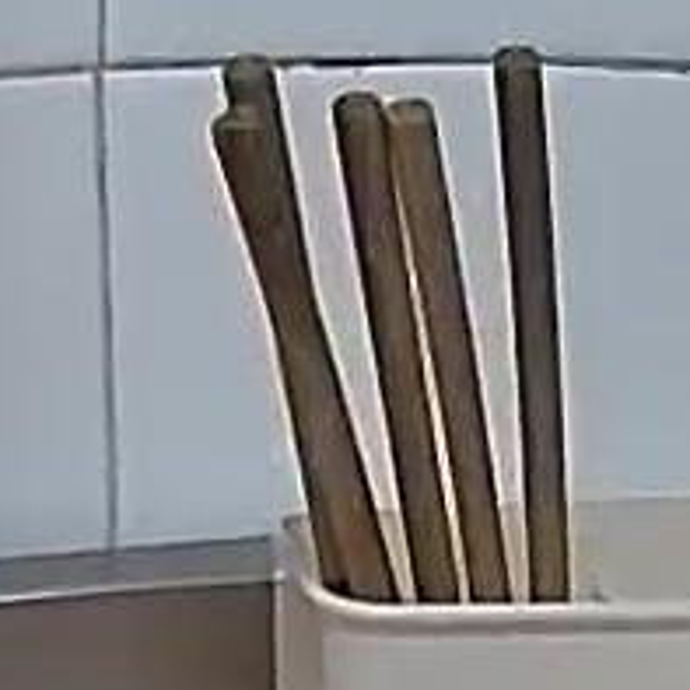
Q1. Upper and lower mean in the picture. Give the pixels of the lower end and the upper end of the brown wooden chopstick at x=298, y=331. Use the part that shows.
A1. x=364, y=605 and x=230, y=58

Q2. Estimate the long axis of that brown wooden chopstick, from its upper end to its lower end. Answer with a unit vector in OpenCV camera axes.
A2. [0.18, 0.80, 0.57]

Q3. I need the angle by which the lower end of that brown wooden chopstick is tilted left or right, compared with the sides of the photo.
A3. 14° right

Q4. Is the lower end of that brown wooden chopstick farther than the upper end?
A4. Yes

